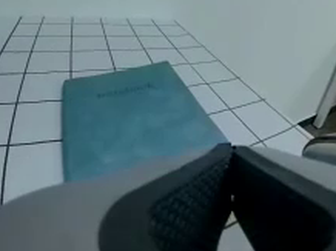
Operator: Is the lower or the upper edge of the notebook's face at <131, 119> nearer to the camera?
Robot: the lower edge
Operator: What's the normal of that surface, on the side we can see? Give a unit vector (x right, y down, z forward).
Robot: [-0.06, -0.69, -0.72]
